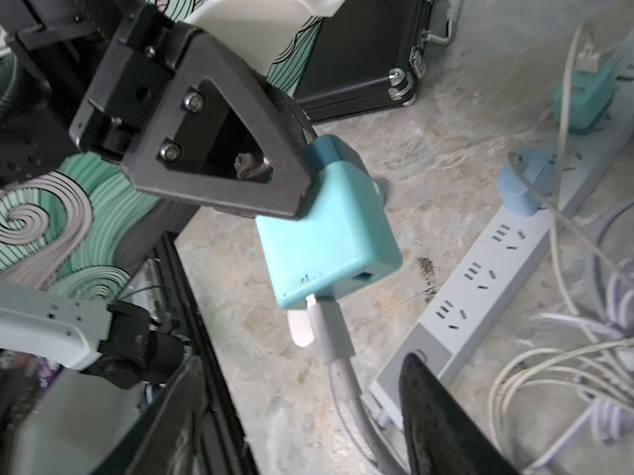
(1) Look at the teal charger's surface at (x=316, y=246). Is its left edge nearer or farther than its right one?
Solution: Farther.
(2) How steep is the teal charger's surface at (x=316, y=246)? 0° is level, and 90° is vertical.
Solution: 25°.
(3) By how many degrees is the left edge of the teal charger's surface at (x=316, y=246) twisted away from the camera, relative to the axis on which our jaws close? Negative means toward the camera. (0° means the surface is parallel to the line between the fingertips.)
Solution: 29
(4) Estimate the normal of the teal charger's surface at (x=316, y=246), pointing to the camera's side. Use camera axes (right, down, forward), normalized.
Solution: [-0.43, -0.01, -0.90]
